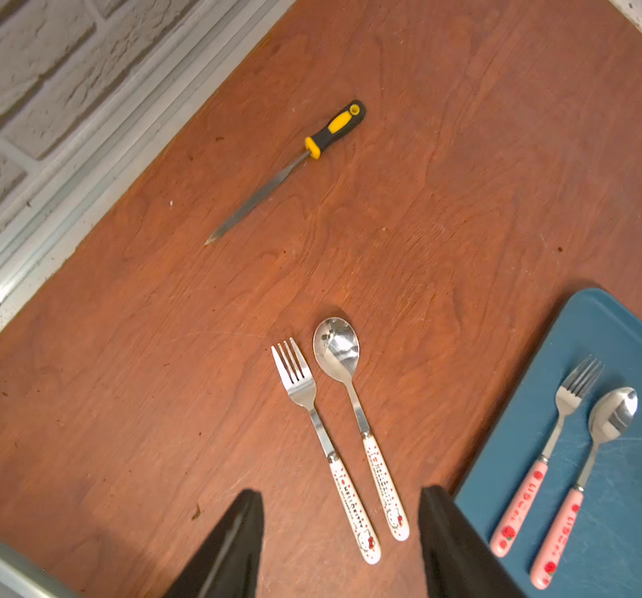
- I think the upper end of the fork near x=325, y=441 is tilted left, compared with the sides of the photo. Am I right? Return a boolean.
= True
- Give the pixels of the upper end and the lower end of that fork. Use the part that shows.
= x=282, y=341 and x=377, y=561
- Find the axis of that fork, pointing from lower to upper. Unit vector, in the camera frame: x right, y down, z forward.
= x=-0.43, y=-0.90, z=0.12
